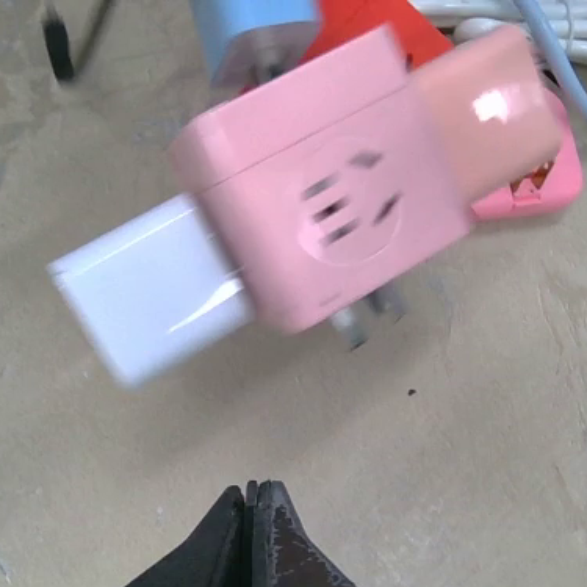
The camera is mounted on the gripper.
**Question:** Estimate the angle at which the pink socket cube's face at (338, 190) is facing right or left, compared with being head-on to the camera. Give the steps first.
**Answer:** Normal (right, down, forward): (0.21, -0.01, -0.98)
Result: 16 degrees right

